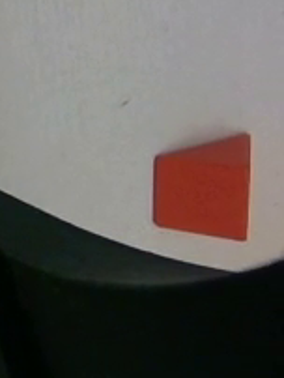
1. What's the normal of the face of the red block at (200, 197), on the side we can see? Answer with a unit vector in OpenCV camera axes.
(-0.07, 0.47, -0.88)
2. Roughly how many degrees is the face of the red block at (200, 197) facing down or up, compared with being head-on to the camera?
Down by 28°
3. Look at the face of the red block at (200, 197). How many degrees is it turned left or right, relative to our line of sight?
Left by 1°
